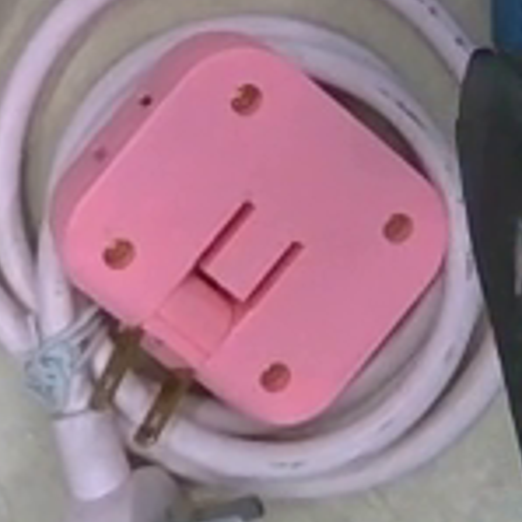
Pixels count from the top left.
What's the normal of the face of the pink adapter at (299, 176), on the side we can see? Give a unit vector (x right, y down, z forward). [0.28, 0.34, -0.90]
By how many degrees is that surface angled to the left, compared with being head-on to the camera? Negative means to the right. -18
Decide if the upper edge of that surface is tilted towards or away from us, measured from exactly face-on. Towards.
